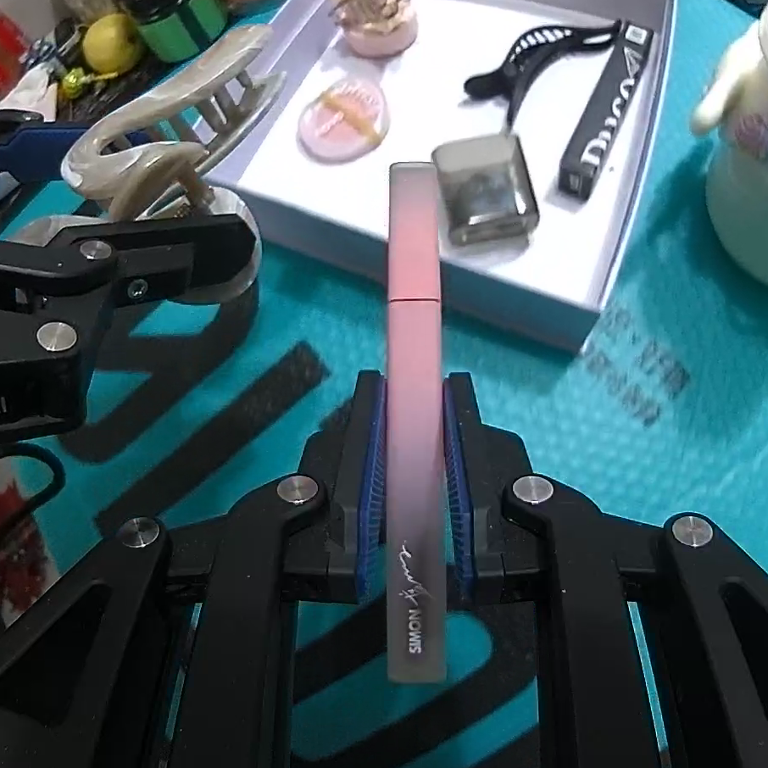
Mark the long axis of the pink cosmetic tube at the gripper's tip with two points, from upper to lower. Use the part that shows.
(x=414, y=163) and (x=417, y=683)

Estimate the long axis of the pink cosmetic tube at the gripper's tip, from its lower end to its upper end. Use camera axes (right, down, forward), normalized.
[0.01, -0.99, 0.17]

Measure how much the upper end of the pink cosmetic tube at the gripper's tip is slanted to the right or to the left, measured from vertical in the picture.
0 degrees

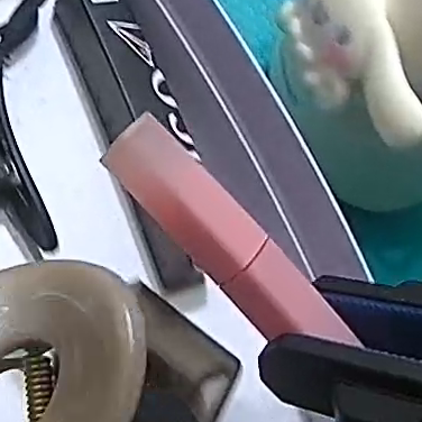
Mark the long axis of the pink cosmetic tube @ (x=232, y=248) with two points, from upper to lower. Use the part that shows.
(x=118, y=137) and (x=340, y=362)

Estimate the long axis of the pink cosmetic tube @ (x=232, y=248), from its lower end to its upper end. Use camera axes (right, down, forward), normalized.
[-0.72, -0.69, -0.07]

